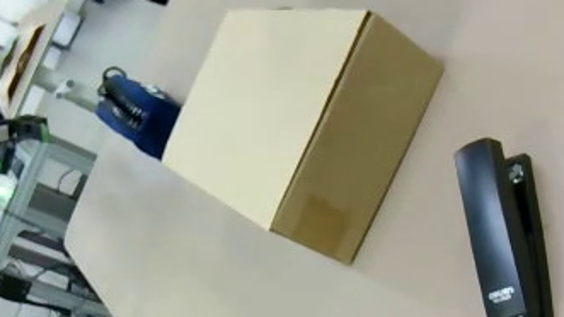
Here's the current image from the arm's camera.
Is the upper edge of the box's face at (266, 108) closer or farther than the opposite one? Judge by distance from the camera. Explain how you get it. Normal (right, down, forward): (-0.72, -0.42, -0.54)
Result: Farther.
